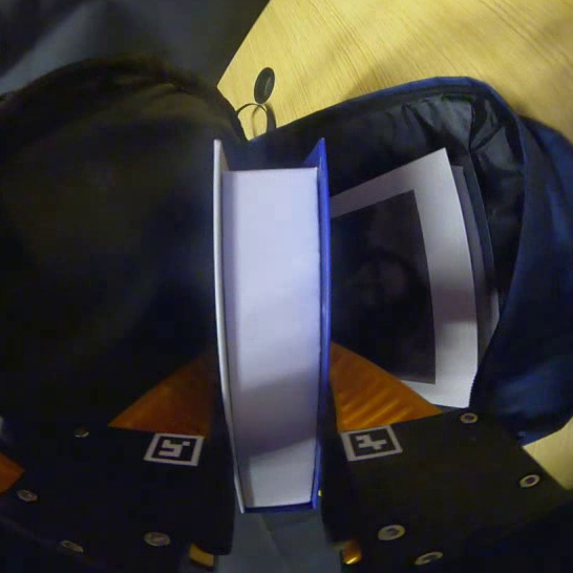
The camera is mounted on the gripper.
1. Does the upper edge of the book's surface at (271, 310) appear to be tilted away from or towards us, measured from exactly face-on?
Towards.
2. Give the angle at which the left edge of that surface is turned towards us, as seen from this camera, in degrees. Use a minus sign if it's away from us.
4
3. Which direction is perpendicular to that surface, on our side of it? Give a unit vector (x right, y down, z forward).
(0.12, 0.12, -0.99)
